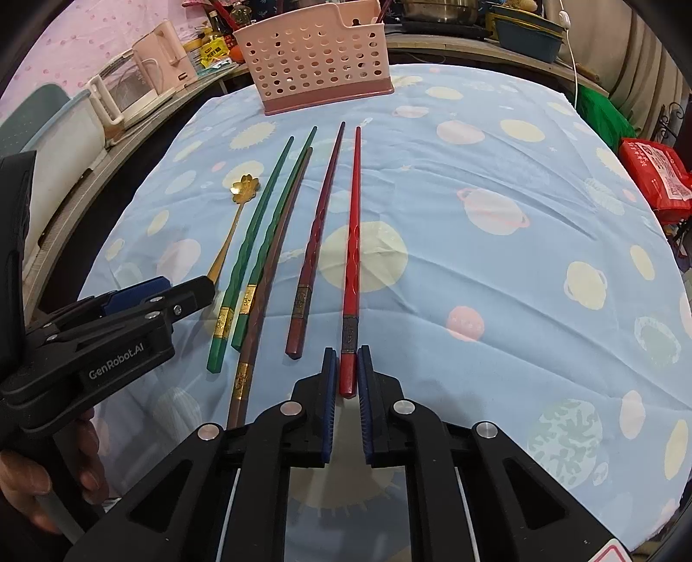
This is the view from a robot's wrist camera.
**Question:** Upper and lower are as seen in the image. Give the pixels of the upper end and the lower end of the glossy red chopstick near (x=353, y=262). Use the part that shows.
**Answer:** (x=358, y=126) and (x=346, y=398)

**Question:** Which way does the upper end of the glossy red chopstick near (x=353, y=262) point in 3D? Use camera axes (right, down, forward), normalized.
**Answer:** (0.05, -0.86, 0.51)

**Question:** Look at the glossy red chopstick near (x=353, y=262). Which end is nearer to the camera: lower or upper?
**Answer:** the lower end

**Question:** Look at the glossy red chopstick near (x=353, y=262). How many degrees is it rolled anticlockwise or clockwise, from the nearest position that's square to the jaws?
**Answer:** clockwise by 4 degrees

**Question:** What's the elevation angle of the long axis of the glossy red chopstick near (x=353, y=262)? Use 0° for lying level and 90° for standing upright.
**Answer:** 0 degrees

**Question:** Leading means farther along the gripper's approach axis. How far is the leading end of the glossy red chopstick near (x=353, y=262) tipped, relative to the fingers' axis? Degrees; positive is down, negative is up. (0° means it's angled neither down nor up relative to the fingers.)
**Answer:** -46

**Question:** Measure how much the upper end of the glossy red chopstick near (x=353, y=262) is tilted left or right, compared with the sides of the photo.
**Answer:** right by 2 degrees

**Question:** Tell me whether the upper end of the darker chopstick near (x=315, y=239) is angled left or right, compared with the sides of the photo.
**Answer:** right

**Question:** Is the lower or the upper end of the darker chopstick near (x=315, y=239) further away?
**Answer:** the upper end

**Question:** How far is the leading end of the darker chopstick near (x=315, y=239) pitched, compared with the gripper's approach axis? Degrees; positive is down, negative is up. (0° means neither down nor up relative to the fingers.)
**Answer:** -46

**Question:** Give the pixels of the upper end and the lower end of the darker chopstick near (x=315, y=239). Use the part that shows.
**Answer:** (x=343, y=121) and (x=292, y=359)

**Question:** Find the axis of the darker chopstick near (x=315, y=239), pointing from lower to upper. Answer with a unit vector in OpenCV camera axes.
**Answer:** (0.10, -0.86, 0.51)

